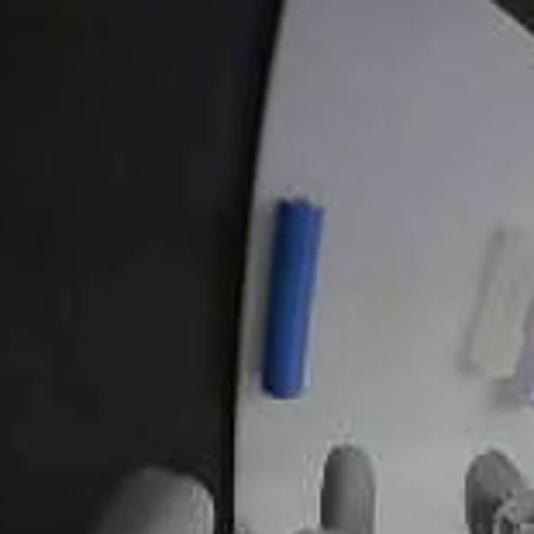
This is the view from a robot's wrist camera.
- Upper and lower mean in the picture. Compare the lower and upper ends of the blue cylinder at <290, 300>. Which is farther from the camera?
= lower
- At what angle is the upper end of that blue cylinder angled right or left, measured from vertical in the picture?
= 6 degrees right
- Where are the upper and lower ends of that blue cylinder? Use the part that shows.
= <301, 200> and <281, 398>
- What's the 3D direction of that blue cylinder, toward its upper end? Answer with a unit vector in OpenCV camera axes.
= [0.10, -0.98, -0.17]
